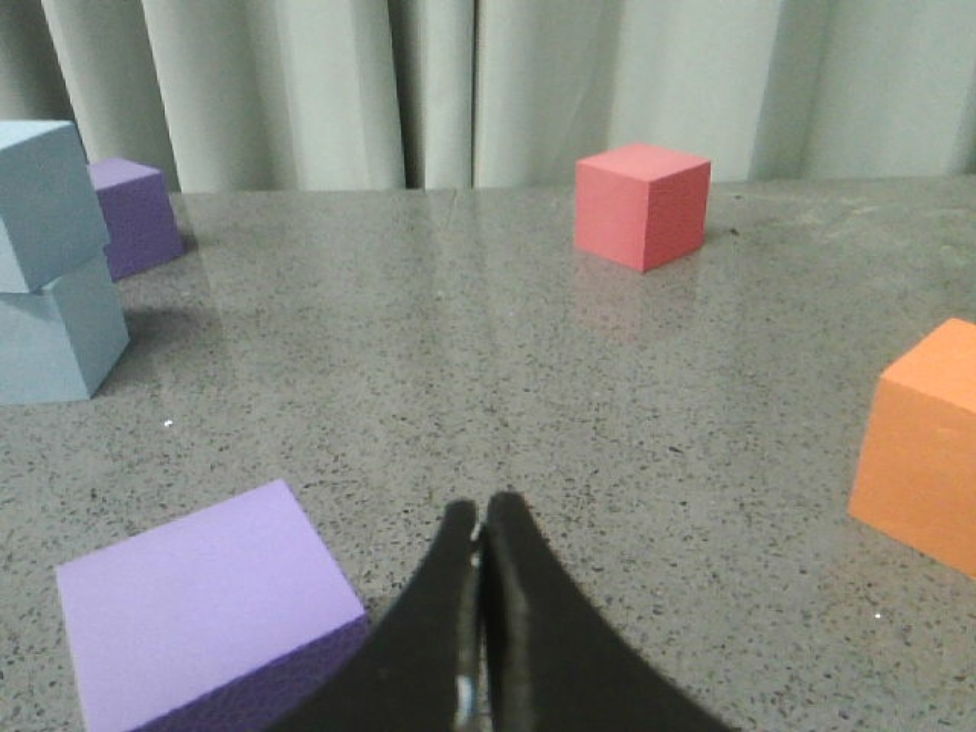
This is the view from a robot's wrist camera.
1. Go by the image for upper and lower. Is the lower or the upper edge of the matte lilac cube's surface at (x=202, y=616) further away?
The upper edge
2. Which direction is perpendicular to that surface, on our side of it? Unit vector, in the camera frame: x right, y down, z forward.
[-0.03, -0.85, -0.53]
